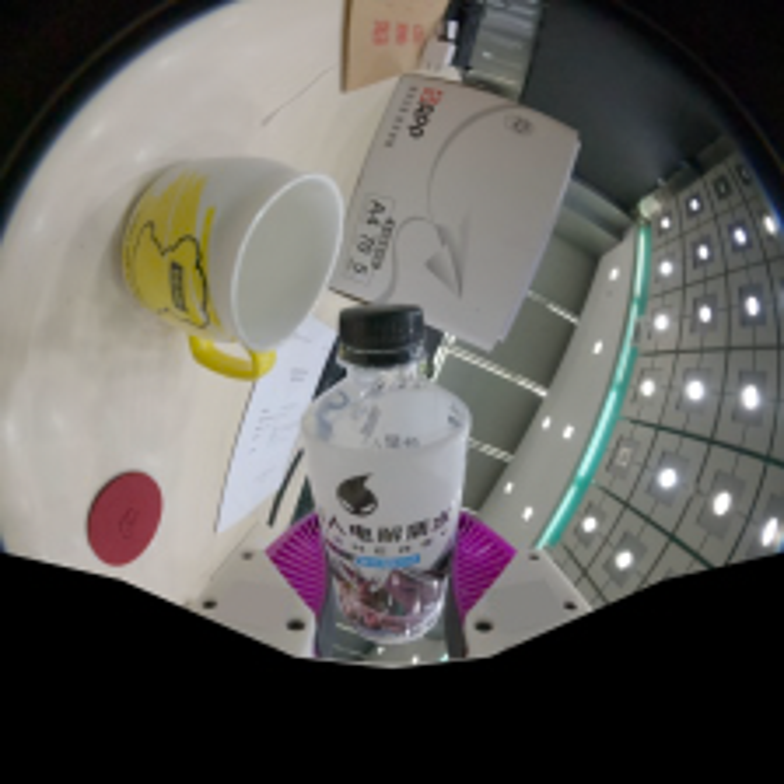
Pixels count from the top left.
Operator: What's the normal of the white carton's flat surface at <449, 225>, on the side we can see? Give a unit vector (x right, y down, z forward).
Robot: [-0.29, 0.44, -0.85]
